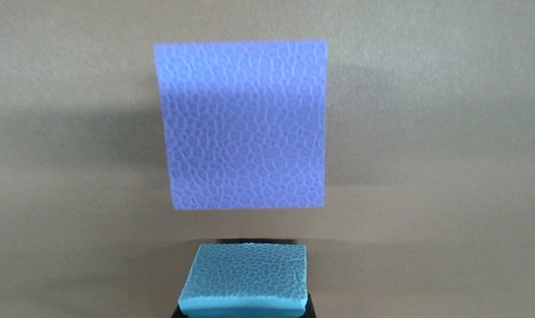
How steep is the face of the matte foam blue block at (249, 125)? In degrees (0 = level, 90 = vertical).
1 degree.
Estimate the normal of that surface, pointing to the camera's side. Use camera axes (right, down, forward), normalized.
[-0.01, 0.15, -0.99]
